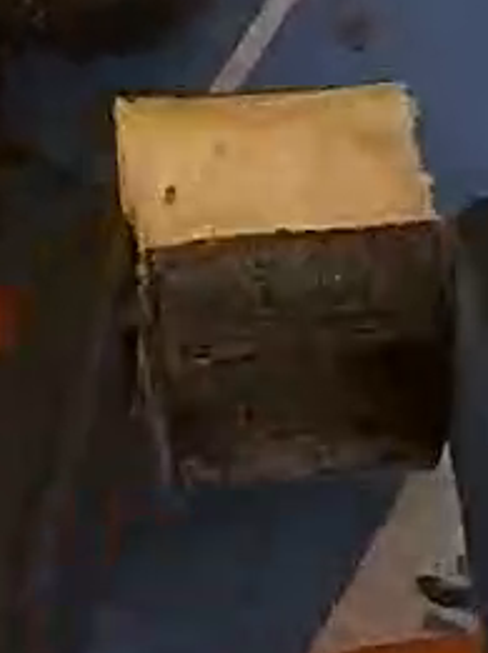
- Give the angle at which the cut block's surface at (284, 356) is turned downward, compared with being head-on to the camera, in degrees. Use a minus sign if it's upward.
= 36
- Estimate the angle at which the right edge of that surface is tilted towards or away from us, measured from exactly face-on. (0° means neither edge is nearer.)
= away by 5 degrees
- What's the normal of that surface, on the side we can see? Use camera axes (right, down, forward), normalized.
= (0.05, 0.57, -0.82)
